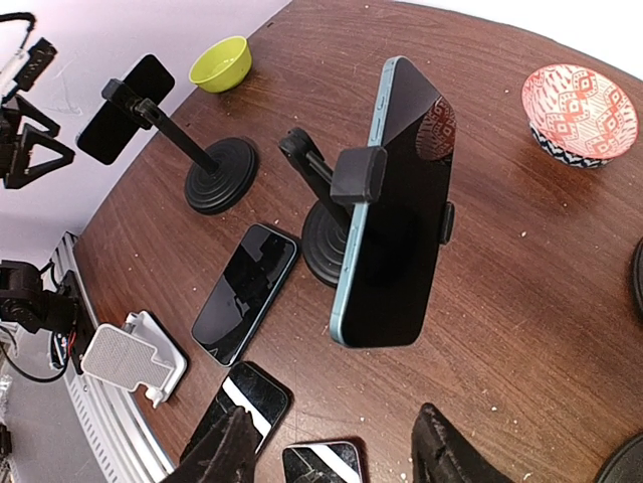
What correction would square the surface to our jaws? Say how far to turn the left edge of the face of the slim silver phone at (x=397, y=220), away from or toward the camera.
turn it 43° away from the camera
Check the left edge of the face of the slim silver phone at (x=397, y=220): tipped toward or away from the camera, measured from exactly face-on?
toward the camera
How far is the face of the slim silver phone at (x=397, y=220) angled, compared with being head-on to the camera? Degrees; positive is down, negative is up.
7
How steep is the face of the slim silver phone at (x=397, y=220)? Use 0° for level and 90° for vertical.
70°
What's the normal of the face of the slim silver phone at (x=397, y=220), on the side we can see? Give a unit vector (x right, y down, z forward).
[0.66, 0.11, -0.74]
